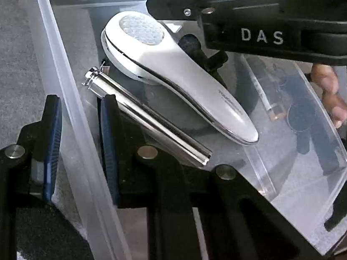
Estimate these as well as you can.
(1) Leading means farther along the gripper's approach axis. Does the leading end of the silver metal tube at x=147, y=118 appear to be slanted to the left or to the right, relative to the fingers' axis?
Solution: To the left.
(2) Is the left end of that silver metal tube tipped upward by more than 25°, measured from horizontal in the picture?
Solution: Yes.
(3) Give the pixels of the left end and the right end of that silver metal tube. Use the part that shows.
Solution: x=87, y=71 and x=207, y=162
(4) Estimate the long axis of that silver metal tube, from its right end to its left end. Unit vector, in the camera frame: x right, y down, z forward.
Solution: (-0.78, -0.60, -0.17)
